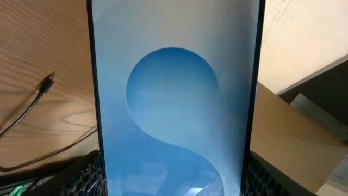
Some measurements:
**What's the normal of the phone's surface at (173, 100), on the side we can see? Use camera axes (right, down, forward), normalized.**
(0.00, 0.19, -0.98)

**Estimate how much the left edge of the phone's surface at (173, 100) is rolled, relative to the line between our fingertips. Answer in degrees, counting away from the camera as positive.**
-1

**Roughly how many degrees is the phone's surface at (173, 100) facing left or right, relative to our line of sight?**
0 degrees

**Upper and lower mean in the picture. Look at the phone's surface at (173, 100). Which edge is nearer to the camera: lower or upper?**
The upper edge

